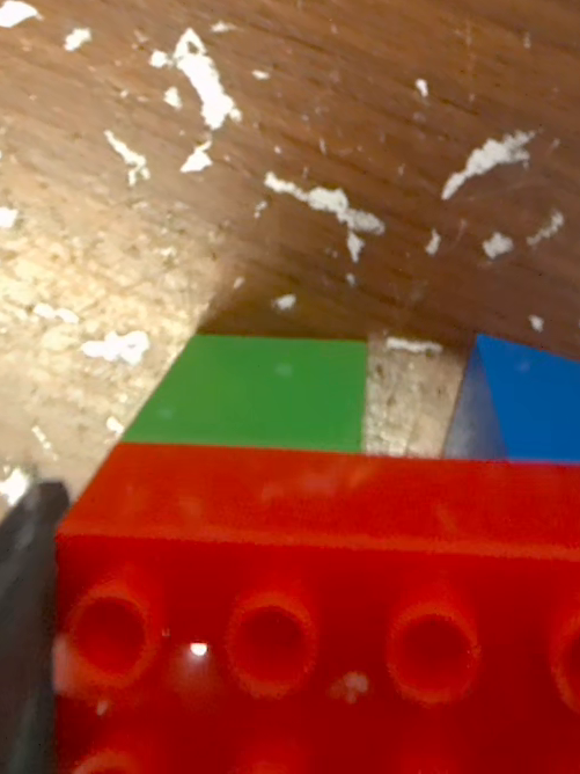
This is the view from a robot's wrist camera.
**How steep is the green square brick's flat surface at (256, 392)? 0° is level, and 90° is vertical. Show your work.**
Normal (right, down, forward): (0.07, -0.92, -0.39)
Up: (-0.09, 0.46, -0.89)
Result: 85°

